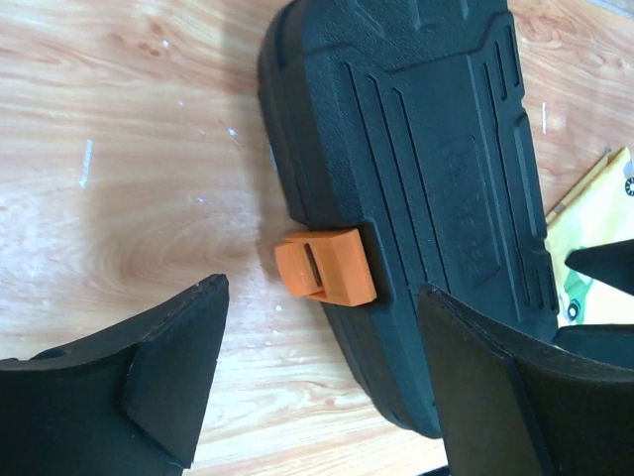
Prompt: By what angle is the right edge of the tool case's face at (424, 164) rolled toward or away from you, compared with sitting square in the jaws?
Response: away by 28 deg

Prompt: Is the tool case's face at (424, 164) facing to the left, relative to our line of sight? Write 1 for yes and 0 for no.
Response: 0

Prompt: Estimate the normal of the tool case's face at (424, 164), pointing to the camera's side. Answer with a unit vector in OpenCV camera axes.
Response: [0.45, 0.09, -0.89]

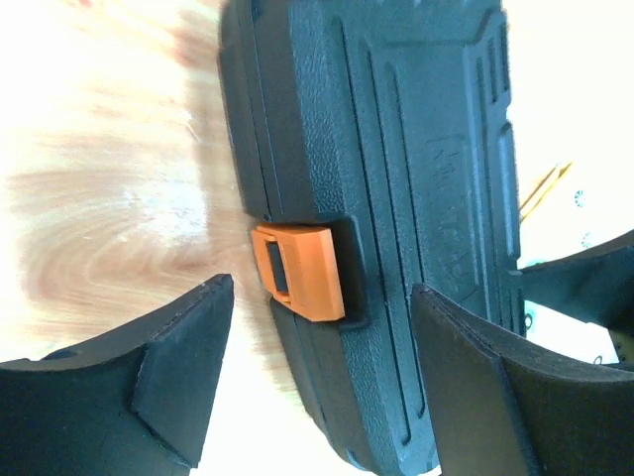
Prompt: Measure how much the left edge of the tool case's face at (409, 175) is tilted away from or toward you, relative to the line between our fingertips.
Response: toward by 38 deg

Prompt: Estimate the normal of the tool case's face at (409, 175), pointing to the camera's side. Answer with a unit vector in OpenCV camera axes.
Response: [0.59, 0.08, -0.80]

